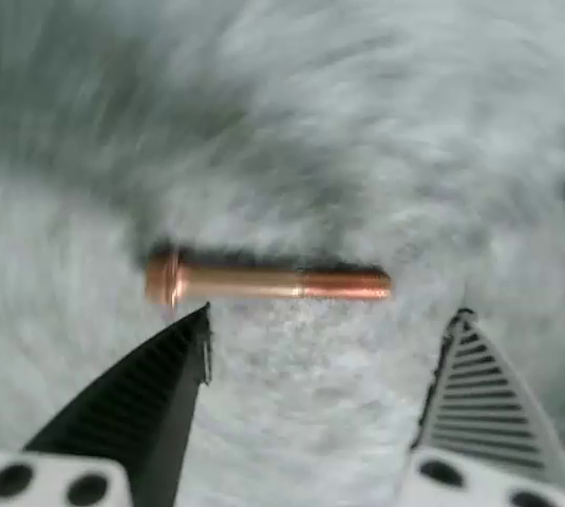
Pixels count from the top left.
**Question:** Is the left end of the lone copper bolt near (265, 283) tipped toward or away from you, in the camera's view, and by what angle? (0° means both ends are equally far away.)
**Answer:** Toward by 3°.

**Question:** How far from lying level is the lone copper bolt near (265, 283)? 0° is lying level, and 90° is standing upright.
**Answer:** 1°.

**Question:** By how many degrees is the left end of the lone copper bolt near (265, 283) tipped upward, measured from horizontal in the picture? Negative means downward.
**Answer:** 2

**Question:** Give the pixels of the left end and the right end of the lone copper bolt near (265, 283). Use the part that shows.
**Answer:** (146, 278) and (390, 289)

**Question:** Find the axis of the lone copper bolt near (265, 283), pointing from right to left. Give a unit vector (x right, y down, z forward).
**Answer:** x=-1.00, y=-0.04, z=-0.08

